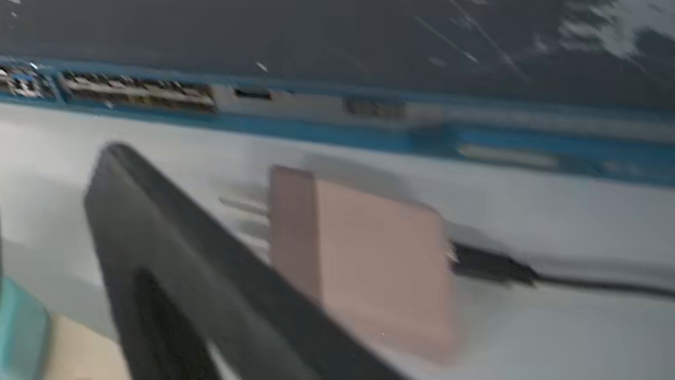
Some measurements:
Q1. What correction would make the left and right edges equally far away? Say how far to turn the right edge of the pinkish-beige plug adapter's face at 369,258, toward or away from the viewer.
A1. turn it toward the viewer by 7 degrees

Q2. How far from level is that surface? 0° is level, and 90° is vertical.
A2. 3 degrees

